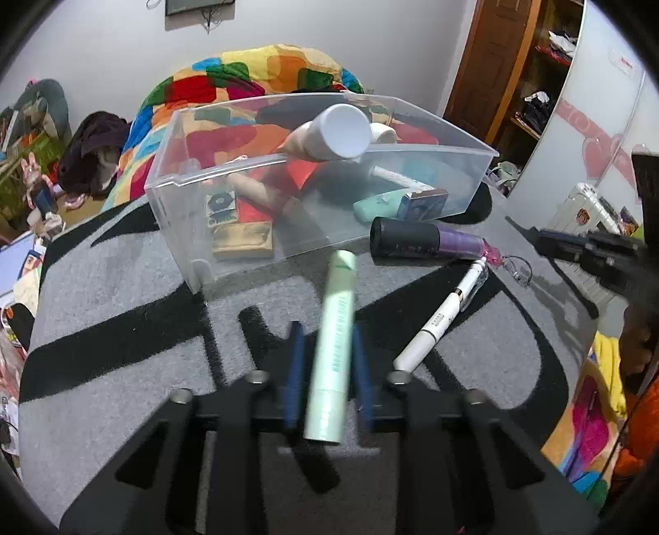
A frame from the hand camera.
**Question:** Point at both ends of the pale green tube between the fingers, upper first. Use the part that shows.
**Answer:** (343, 250) and (322, 441)

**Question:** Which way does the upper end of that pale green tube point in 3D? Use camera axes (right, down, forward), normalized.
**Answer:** [0.11, -0.72, 0.69]

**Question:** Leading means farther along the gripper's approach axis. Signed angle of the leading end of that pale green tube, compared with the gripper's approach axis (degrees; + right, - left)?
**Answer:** 7

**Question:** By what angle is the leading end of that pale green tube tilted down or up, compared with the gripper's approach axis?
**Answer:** 30 degrees up

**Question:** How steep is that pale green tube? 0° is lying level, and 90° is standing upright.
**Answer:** 2 degrees

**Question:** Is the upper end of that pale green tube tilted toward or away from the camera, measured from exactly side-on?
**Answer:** Away from the camera

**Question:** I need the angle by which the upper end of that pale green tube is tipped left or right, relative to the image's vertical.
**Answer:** 6 degrees right

